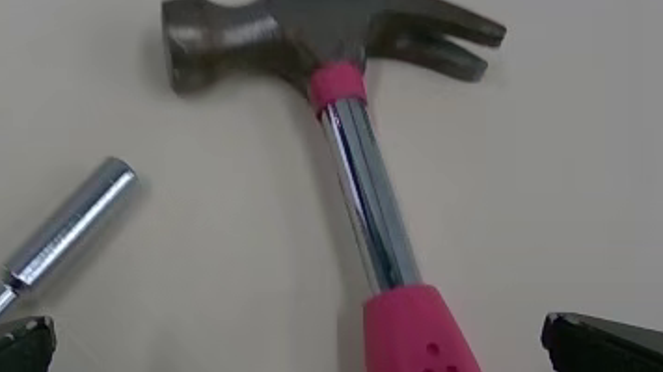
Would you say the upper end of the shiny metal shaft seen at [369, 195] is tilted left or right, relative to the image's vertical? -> Left
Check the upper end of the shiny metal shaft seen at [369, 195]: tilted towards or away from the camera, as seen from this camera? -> Away
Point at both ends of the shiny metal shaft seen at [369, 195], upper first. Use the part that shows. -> [339, 100] and [399, 288]
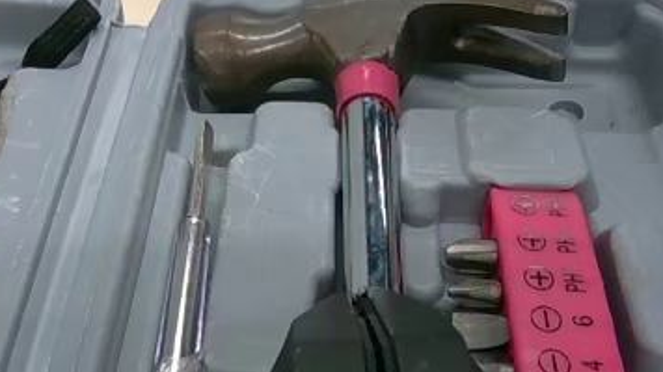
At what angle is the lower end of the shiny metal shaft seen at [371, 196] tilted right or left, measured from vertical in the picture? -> 2 degrees right
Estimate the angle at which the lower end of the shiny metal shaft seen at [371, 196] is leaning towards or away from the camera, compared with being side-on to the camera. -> 41 degrees towards
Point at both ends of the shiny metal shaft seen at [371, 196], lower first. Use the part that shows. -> [374, 296] and [368, 95]
